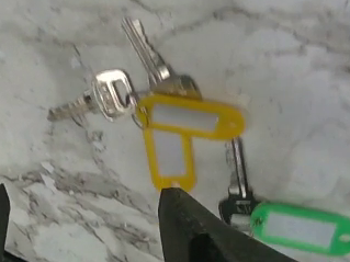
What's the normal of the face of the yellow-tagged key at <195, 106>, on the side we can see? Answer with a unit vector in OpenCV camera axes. (-0.13, 0.71, -0.70)
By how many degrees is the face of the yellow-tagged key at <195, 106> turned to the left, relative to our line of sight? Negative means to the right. 7
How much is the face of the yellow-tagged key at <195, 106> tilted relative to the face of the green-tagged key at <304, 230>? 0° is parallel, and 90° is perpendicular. 22 degrees
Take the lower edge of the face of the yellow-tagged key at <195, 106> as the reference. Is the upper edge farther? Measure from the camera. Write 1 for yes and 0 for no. 0
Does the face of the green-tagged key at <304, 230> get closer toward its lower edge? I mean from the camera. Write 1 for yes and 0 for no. 0
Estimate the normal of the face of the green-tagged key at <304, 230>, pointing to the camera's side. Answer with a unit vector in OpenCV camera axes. (-0.20, 0.39, -0.90)
